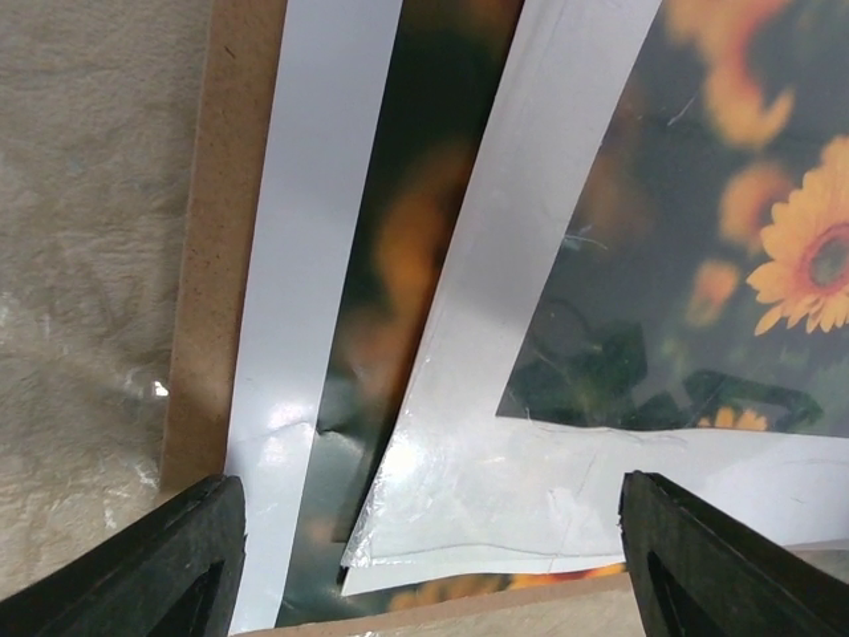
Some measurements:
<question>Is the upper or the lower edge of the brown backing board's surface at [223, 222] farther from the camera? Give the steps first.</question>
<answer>Normal (right, down, forward): [0.33, 0.38, -0.86]
Result: the lower edge</answer>
